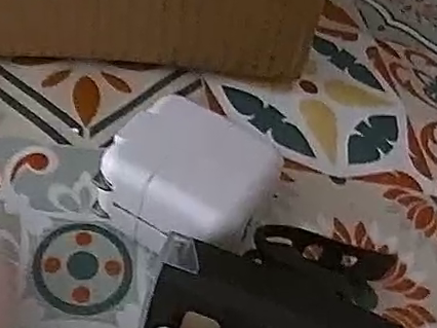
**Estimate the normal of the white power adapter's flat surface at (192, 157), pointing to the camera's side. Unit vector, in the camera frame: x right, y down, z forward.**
[0.20, -0.69, -0.70]

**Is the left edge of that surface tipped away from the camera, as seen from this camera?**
no

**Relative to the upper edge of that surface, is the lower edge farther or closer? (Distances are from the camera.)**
closer

